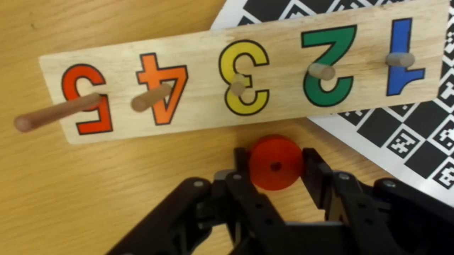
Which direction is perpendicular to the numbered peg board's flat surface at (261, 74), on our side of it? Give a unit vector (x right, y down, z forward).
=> [-0.03, 0.32, -0.95]
